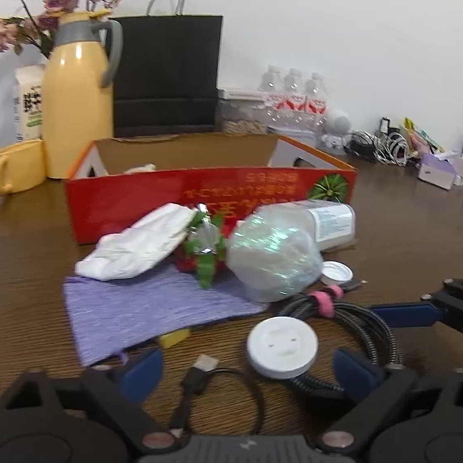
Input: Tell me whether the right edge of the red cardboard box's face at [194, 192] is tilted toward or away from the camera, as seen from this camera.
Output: Away.
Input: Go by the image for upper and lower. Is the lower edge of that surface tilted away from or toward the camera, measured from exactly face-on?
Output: Away.
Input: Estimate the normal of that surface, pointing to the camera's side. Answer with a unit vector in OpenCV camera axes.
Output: x=0.29, y=0.49, z=-0.82
